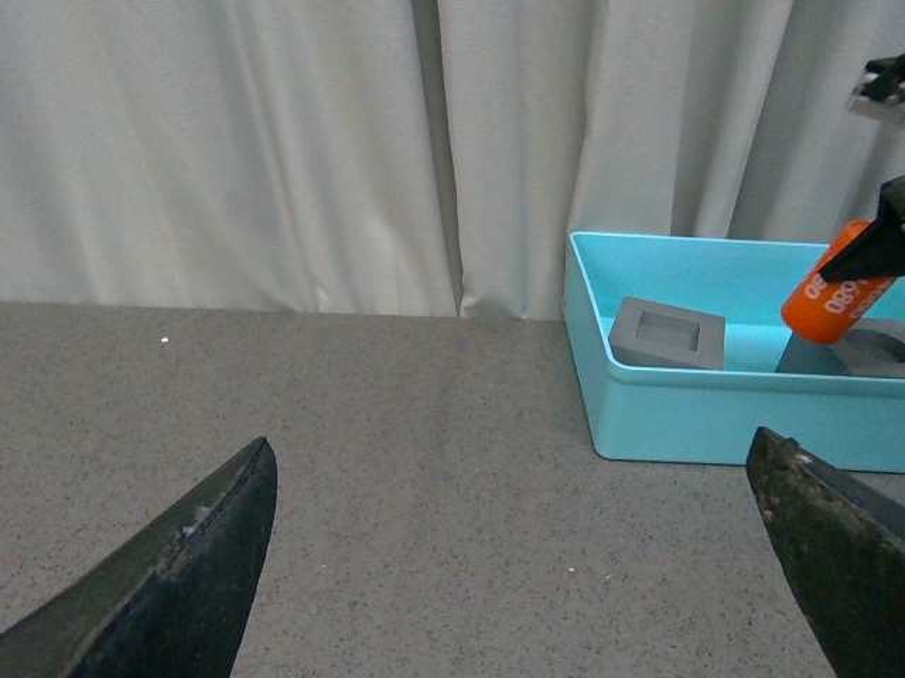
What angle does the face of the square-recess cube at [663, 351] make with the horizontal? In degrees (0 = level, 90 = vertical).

3°

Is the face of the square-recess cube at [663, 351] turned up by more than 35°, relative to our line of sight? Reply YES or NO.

YES

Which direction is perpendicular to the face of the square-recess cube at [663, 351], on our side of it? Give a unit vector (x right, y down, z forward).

[0.07, -0.83, -0.55]

